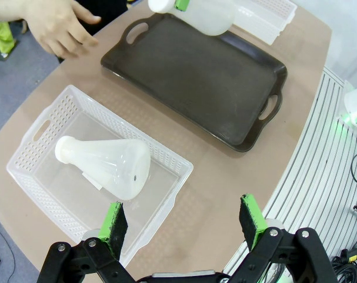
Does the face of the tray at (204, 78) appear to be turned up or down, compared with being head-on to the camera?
Up.

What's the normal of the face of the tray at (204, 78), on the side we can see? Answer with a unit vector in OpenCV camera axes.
[0.05, -0.33, -0.94]

